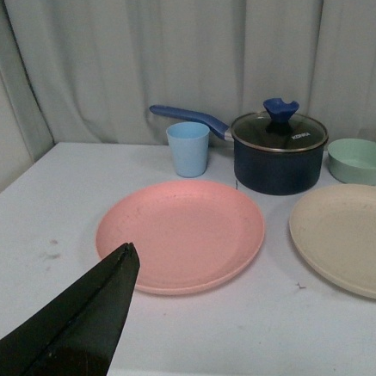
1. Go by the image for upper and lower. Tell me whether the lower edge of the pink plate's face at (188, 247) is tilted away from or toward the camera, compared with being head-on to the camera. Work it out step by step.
Normal (right, down, forward): [-0.08, -0.84, -0.54]
Result: Toward.
